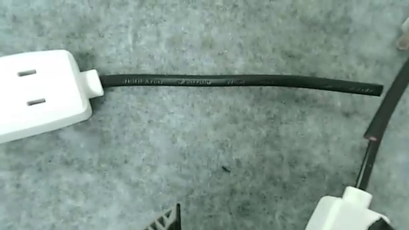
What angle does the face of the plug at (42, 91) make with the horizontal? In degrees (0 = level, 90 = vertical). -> 12°
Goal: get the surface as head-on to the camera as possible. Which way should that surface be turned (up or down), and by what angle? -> turn it down by 13°
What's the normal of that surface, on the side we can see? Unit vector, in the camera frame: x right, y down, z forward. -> (0.27, -0.16, -0.95)
